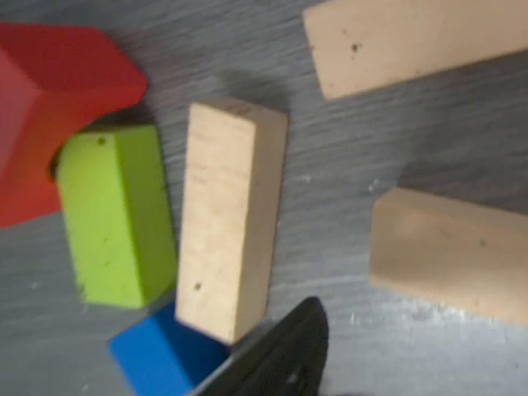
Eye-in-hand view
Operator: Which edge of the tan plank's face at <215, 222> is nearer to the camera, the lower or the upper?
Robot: The upper edge
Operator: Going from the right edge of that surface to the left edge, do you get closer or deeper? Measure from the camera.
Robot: Deeper
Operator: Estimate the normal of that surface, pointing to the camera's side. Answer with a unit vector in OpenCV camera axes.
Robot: (-0.65, 0.34, -0.68)
